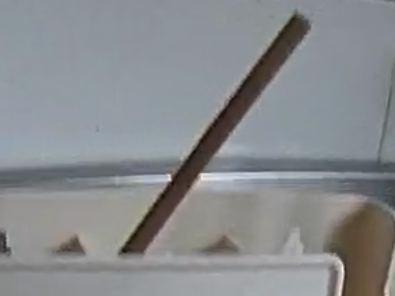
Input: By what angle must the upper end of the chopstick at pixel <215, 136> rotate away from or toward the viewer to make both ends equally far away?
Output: Turn it away from the viewer by 8 degrees
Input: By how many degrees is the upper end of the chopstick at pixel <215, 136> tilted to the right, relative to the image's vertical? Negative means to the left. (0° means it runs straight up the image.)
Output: 36
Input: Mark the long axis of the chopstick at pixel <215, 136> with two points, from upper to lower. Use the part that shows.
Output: <305, 17> and <127, 257>
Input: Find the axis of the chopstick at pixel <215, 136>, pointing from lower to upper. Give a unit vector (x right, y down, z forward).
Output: x=0.57, y=-0.80, z=-0.15
